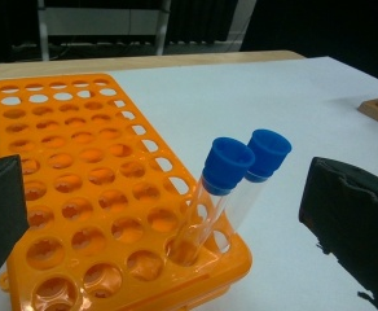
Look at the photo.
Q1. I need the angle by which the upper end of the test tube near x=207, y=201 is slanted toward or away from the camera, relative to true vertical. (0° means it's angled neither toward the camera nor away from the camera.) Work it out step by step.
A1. Ends: upper x=236, y=140; lower x=178, y=263
Axis, lower to upper (right, down, forward): x=0.24, y=-0.73, z=-0.65
Up: x=0.24, y=-0.76, z=-0.60
Result: 3 deg toward the camera.

